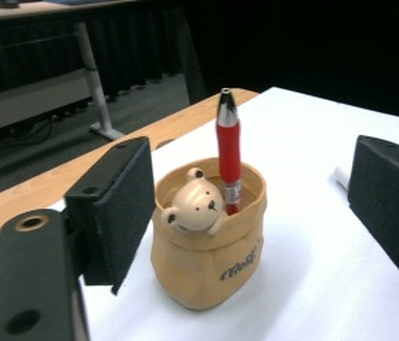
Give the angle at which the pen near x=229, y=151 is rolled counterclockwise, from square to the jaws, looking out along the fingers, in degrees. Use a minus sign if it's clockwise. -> 4
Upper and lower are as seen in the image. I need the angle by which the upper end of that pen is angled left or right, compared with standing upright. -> left by 2 degrees
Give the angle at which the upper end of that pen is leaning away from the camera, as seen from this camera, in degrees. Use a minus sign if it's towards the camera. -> -44
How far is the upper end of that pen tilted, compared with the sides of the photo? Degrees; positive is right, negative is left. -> -4
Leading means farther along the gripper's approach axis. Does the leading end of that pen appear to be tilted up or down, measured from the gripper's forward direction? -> down
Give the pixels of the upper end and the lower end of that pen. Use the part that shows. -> x=225, y=88 and x=234, y=213
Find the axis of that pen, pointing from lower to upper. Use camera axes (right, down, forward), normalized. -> [-0.12, -0.70, -0.70]
